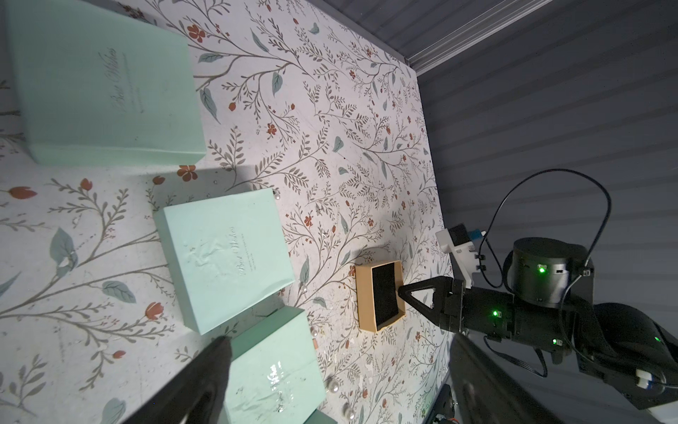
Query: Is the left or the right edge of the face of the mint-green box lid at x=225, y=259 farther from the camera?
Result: right
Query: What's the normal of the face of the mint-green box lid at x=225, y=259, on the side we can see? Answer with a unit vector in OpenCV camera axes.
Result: x=0.73, y=-0.14, z=-0.67
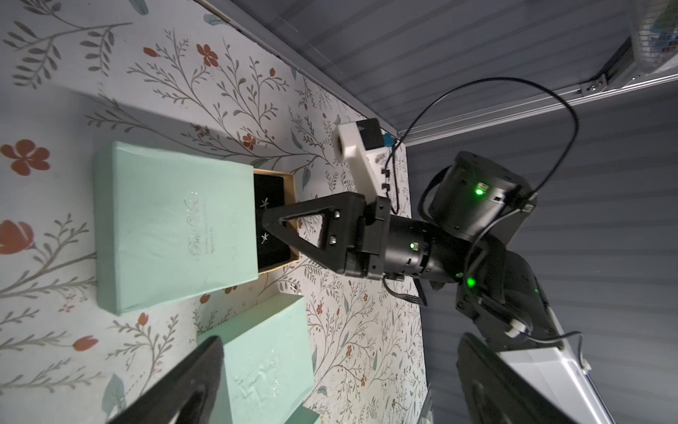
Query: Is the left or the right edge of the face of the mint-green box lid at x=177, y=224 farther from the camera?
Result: right
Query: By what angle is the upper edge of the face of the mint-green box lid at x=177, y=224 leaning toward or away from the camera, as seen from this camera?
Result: away by 4°
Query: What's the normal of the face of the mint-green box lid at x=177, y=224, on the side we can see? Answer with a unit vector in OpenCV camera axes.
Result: x=0.84, y=-0.09, z=-0.53
